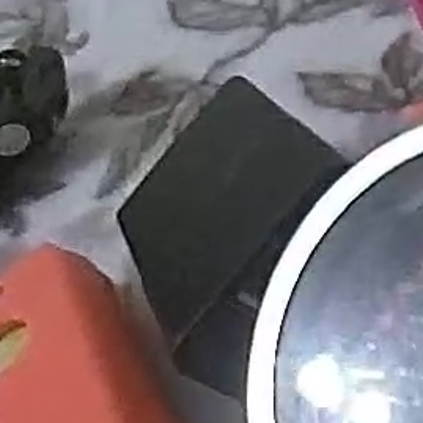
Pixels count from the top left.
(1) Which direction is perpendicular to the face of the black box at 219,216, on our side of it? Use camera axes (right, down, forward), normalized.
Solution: x=-0.68, y=-0.53, z=-0.51
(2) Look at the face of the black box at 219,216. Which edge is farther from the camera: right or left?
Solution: The left edge
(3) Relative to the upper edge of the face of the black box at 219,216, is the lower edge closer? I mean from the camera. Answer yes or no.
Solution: Yes
